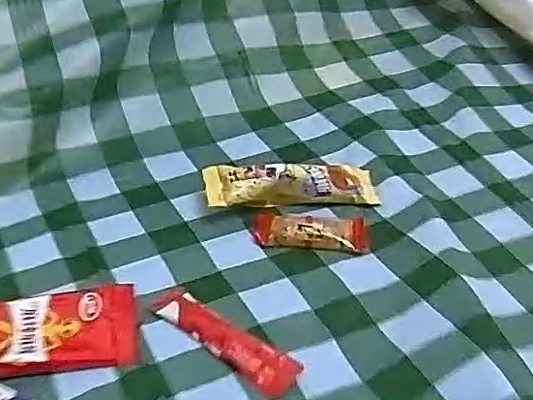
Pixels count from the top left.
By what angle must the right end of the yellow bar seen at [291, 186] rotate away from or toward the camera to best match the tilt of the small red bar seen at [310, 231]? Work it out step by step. Ends: right [380, 184]; left [203, 189]
Axis, left to right (right, down, forward): x=0.98, y=-0.04, z=0.19
Other ends: right [372, 236]; left [249, 228]
Other axis, left to right: x=0.99, y=0.04, z=-0.11
Result: turn it 17° toward the camera
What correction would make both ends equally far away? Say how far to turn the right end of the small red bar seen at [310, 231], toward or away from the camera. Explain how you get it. Ends: right [372, 236]; left [249, 228]
Axis, left to right (right, down, forward): x=0.99, y=0.04, z=-0.11
Result: turn it 3° away from the camera
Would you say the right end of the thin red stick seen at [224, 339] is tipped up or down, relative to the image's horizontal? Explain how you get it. Ends: right [295, 389]; left [153, 291]
Result: down
